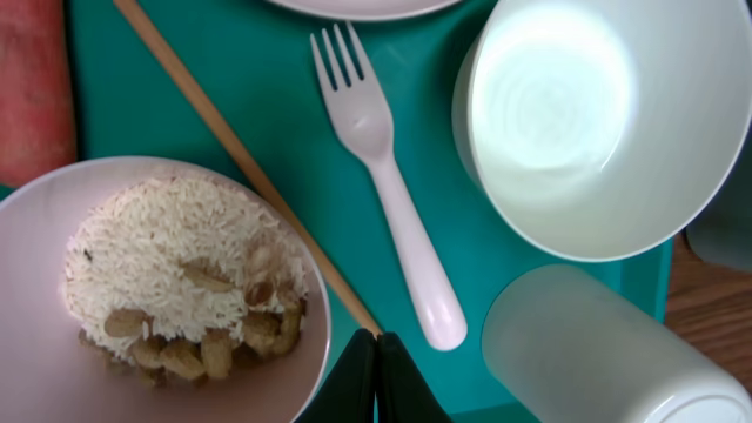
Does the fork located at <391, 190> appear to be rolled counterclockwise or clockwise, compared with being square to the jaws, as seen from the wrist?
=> CCW
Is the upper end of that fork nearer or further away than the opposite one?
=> Nearer
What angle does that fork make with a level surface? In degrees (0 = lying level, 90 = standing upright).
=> 2 degrees
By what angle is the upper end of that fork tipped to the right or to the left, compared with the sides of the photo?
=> 22 degrees left
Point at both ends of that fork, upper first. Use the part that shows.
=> <324, 28> and <455, 347>
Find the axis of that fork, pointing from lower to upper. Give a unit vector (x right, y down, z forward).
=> (-0.38, -0.90, -0.21)
